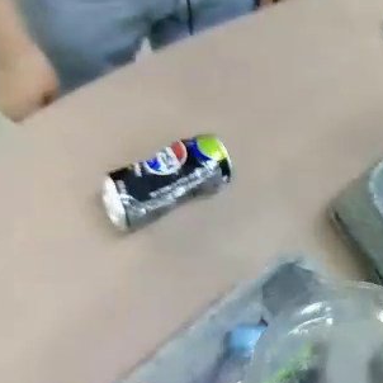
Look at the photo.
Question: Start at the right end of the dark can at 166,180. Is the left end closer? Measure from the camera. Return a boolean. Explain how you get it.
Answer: Ends: left 106,211; right 227,150
Axis, right to left (right, down, forward): x=-0.84, y=0.43, z=-0.33
Result: true

